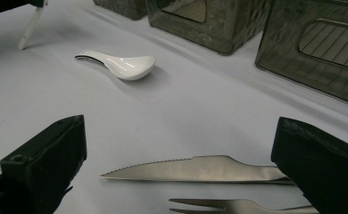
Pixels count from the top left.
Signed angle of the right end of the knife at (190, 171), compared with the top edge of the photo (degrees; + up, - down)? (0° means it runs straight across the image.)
0
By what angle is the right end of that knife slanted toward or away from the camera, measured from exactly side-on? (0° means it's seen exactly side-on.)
0 degrees
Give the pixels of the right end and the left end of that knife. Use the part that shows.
(290, 171) and (101, 171)
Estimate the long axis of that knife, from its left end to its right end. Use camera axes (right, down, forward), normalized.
[1.00, -0.05, -0.07]
